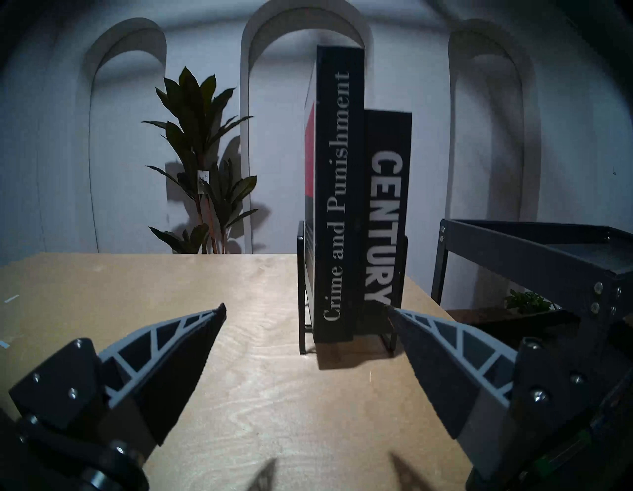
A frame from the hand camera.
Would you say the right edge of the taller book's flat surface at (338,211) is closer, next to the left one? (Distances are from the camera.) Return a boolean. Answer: False
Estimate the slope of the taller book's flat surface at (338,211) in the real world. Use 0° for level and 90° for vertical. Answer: 89 degrees.
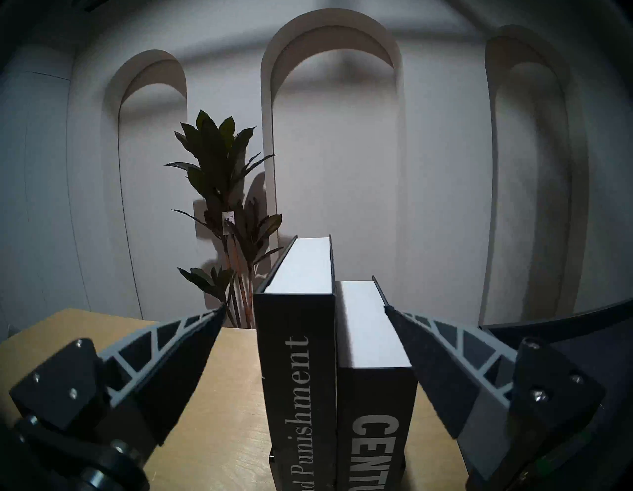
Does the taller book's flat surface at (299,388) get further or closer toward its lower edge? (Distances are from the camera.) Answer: Further.
